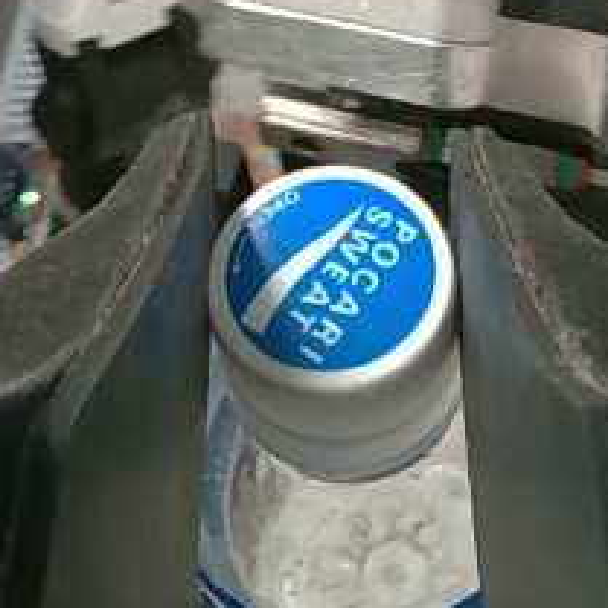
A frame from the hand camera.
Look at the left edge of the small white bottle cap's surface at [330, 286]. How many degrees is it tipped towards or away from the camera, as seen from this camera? Away by 5 degrees
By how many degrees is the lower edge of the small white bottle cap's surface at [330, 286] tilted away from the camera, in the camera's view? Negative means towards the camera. -19
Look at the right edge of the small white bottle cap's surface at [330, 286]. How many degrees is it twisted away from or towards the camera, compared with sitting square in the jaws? Towards by 4 degrees
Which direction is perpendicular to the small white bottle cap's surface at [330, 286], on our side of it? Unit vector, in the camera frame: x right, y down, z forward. x=-0.10, y=-0.31, z=-0.95
